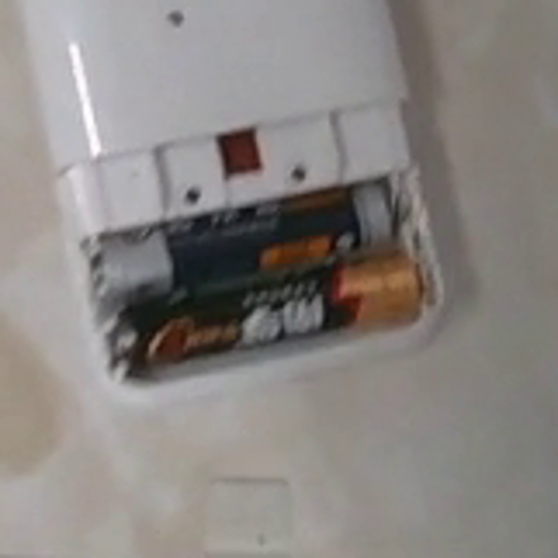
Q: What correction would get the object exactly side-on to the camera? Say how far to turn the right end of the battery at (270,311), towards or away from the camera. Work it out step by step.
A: Ends: right (424,280); left (116,341)
Axis, left to right (right, down, forward): [0.97, -0.19, 0.13]
Result: turn it towards the camera by 7°
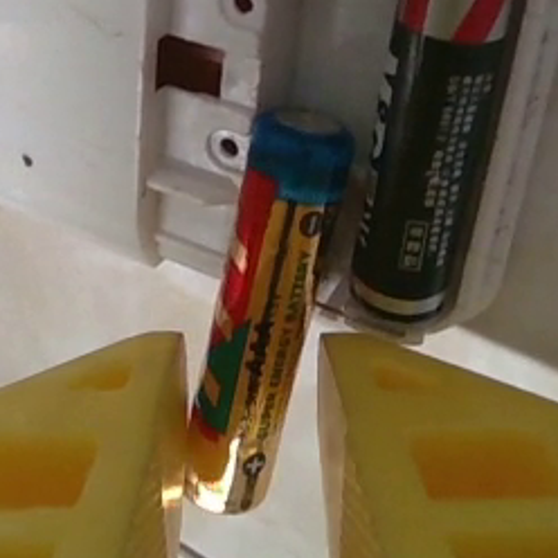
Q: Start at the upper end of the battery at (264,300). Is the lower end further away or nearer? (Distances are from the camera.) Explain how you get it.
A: Ends: lower (213,511); upper (310,111)
Axis, upper to lower (right, down, forward): [-0.21, 0.82, 0.53]
Result: further away
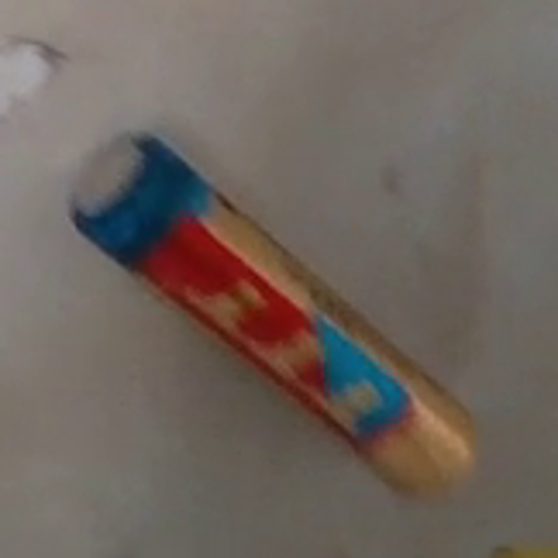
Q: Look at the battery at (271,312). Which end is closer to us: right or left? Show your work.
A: Ends: left (93,157); right (463,478)
Axis, right to left (right, down, forward): [-0.66, -0.58, -0.47]
Result: the left end
